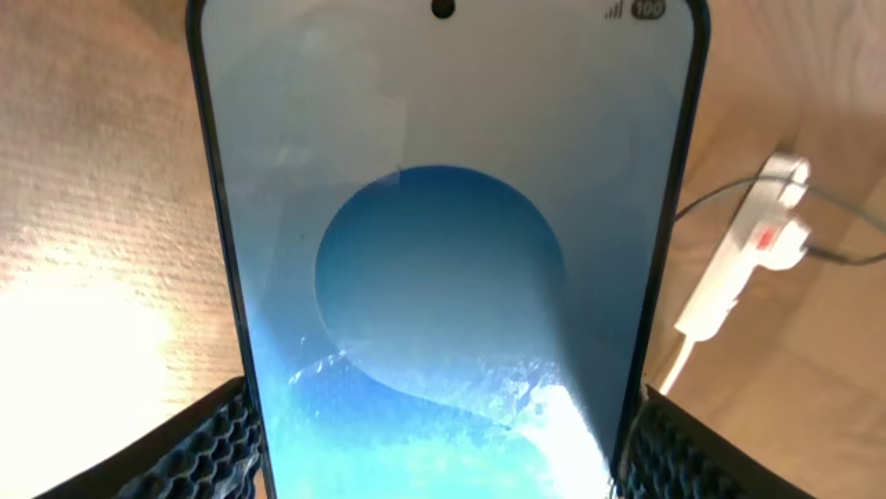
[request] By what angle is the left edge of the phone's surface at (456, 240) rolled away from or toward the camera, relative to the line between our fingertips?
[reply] 2 degrees away.
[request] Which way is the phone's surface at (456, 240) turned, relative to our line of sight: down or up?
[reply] Down.
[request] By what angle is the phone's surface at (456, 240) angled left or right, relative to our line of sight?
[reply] 1 degree left.
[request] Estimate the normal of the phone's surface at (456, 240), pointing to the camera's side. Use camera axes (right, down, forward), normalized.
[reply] (-0.05, 0.33, -0.94)
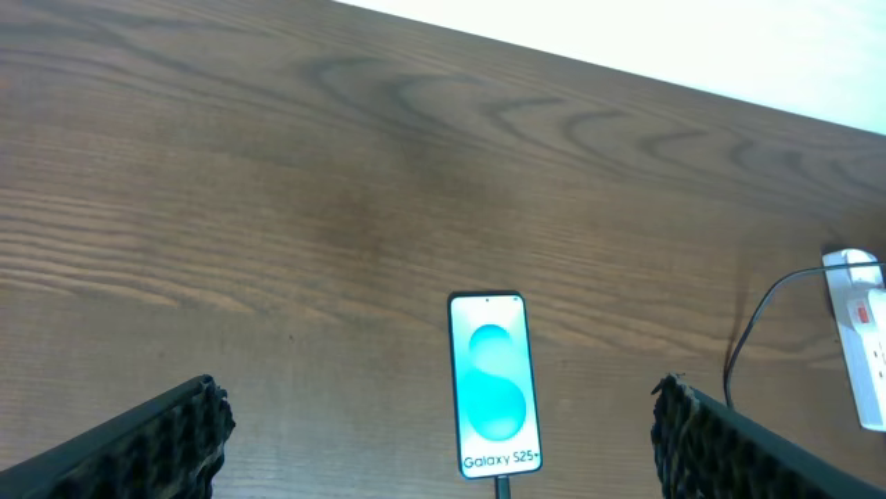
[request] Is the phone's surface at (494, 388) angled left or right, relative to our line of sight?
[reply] Right.
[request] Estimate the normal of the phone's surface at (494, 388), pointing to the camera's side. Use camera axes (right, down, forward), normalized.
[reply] (0.22, -0.30, -0.93)
